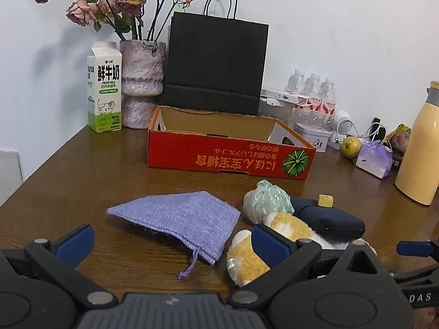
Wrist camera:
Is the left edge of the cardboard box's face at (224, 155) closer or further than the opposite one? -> Closer.
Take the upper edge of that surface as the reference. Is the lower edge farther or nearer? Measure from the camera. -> Farther.
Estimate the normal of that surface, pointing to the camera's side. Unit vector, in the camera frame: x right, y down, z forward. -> (0.15, 0.47, -0.87)
